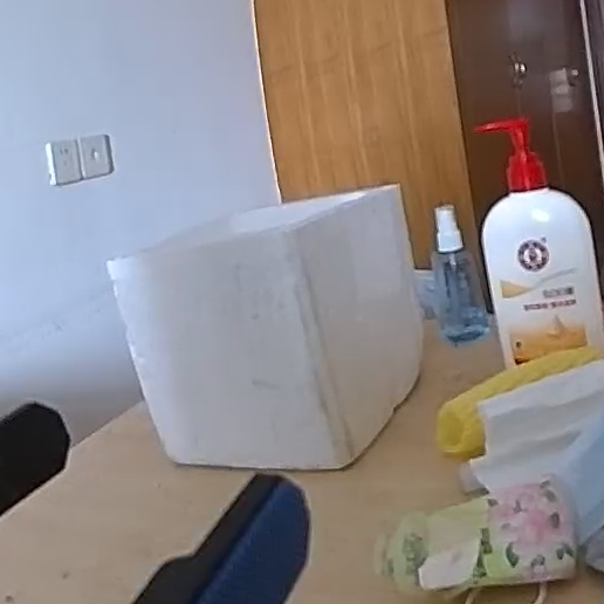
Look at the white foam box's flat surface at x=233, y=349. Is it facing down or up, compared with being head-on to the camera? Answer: Down
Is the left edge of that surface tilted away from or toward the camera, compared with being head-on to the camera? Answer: Away
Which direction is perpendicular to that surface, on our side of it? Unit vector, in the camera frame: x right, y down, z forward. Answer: x=-0.49, y=0.30, z=-0.82
